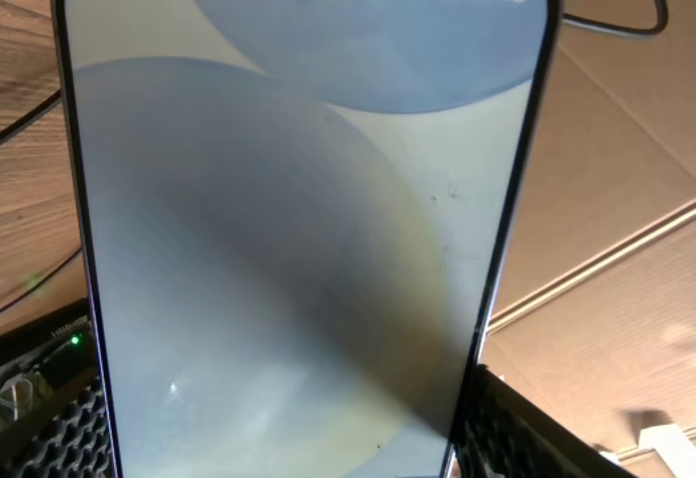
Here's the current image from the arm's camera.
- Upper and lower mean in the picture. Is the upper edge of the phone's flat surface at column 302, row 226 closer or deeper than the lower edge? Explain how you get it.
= Normal (right, down, forward): (0.18, 0.34, -0.92)
Result: closer
